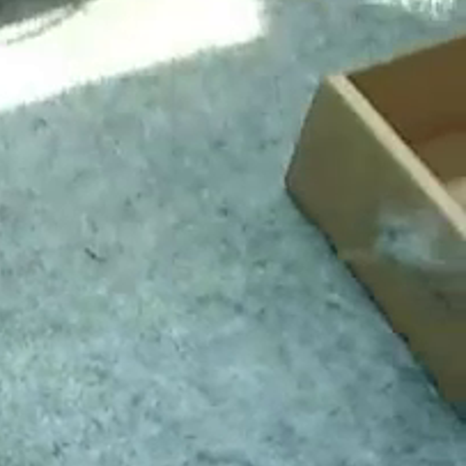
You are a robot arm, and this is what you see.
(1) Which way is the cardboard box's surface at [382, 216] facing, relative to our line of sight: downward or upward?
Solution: Downward.
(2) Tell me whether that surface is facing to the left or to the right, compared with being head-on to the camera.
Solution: To the left.
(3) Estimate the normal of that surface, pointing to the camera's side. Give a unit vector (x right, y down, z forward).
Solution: x=-0.86, y=0.30, z=-0.41
